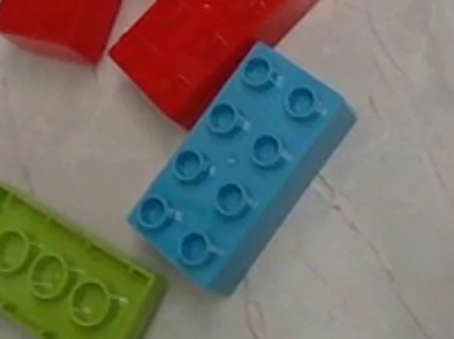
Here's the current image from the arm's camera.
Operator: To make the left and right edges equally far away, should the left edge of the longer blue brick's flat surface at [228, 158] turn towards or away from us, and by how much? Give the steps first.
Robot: Normal (right, down, forward): (-0.34, -0.22, -0.91)
Result: turn it towards us by 20 deg
